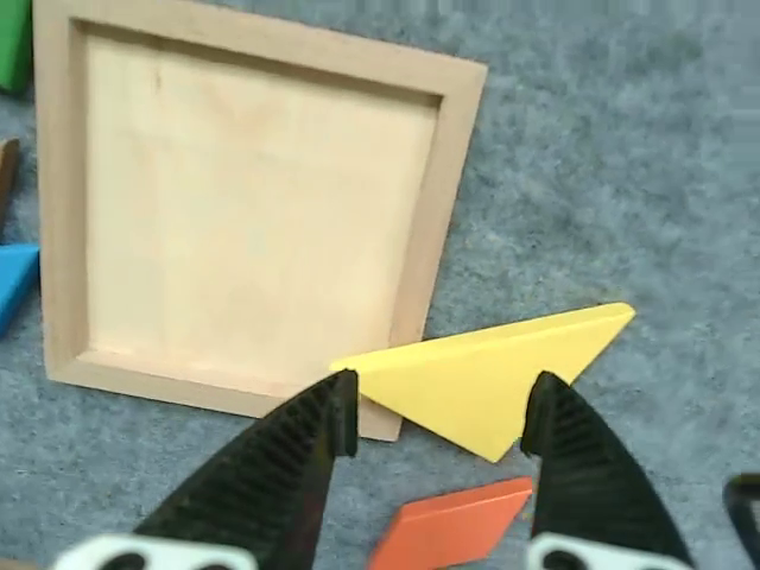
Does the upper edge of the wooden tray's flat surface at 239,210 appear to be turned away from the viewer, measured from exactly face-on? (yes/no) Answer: no
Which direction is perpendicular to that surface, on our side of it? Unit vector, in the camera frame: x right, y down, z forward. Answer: x=-0.06, y=0.34, z=-0.94
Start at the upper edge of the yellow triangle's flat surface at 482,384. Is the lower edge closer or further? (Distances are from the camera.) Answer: further
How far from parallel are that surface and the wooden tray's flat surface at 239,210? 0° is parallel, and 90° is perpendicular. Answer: 10 degrees
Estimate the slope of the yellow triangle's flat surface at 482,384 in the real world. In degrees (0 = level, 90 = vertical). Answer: 10 degrees
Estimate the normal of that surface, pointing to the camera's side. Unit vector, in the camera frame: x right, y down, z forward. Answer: x=0.06, y=0.45, z=-0.89
